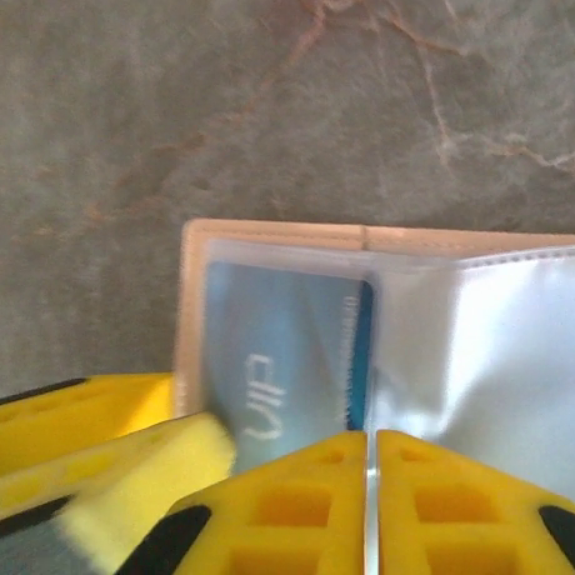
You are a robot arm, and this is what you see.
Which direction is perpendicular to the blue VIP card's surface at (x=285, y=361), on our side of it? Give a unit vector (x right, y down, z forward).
(-0.68, -0.04, -0.73)
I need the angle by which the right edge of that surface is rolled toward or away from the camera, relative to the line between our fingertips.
33° toward
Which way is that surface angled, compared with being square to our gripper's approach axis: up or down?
Up
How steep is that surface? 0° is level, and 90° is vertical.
4°
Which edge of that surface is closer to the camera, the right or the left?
Right
